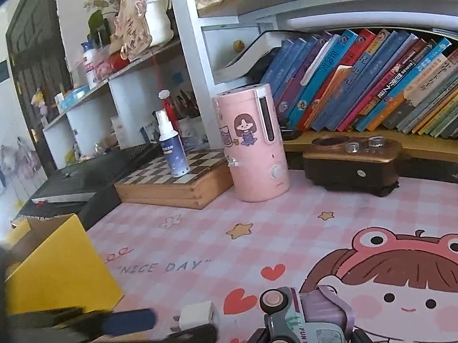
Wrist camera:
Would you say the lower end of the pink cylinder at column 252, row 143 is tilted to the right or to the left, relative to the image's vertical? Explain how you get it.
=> Ends: lower column 265, row 200; upper column 240, row 87
Result: To the right
